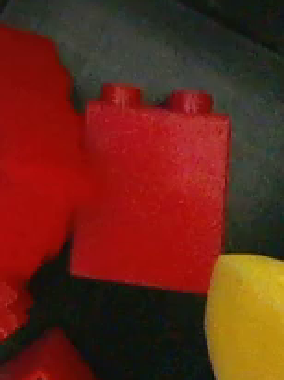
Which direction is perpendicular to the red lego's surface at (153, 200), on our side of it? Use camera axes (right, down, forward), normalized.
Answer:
(0.05, 0.06, -1.00)
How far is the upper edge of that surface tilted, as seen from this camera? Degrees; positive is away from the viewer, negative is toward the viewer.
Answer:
-4
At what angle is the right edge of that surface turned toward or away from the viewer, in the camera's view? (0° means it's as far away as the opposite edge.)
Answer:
away from the viewer by 4°
